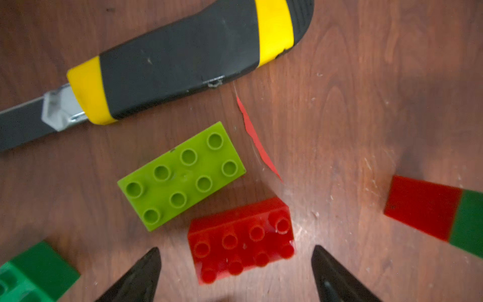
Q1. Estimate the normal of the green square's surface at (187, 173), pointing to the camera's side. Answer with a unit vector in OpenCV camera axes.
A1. [0.17, 0.07, -0.98]

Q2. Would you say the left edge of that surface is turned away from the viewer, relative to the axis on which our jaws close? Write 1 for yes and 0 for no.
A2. 0

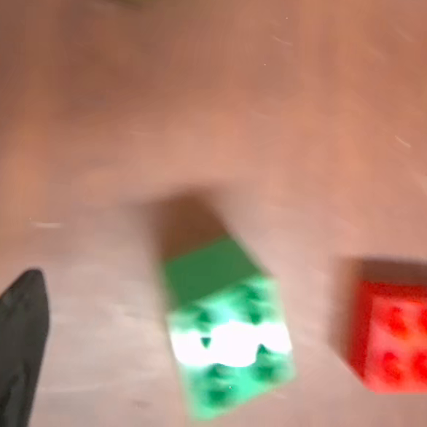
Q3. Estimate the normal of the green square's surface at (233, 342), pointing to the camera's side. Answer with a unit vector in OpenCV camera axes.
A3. [0.23, 0.30, -0.93]

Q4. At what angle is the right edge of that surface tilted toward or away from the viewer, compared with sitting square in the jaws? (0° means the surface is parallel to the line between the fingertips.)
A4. 17 degrees away from the viewer

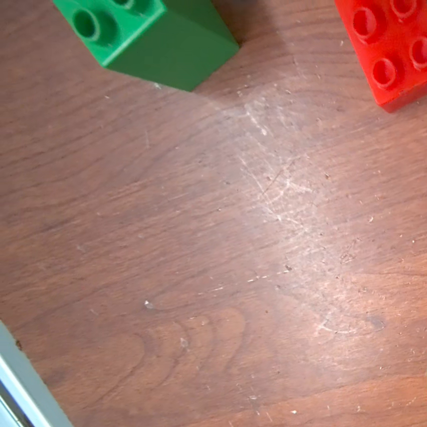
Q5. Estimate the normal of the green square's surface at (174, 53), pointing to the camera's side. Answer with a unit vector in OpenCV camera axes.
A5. [0.50, 0.83, -0.24]

